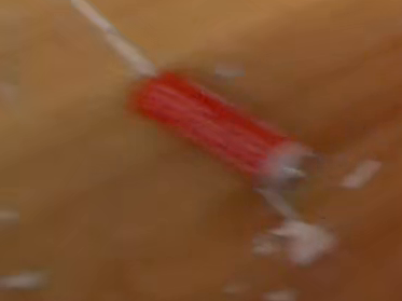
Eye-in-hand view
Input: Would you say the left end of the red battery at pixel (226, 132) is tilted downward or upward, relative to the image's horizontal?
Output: Up
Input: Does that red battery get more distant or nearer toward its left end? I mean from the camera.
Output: More distant
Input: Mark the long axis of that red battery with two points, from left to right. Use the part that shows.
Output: (144, 82) and (300, 177)
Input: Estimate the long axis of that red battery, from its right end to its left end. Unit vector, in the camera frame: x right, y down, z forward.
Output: x=-0.68, y=-0.53, z=0.51
